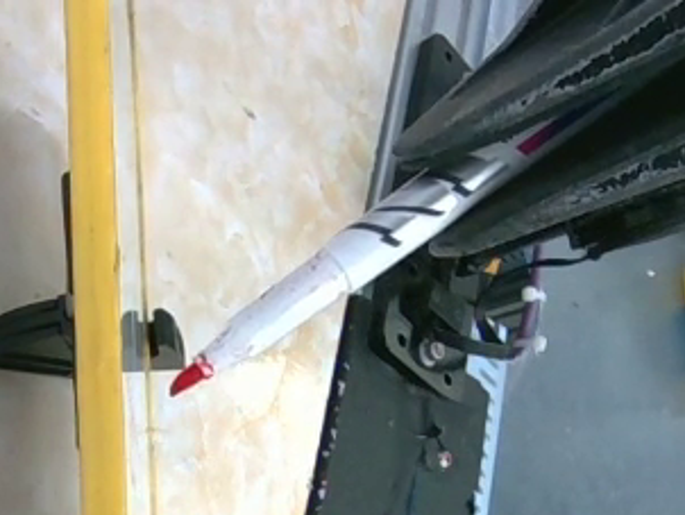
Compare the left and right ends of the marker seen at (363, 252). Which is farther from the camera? The right end.
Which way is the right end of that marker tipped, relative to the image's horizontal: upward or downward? Upward.
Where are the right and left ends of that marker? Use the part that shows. (593, 93) and (167, 387)
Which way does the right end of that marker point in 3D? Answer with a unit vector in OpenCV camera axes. (0.81, -0.54, 0.22)
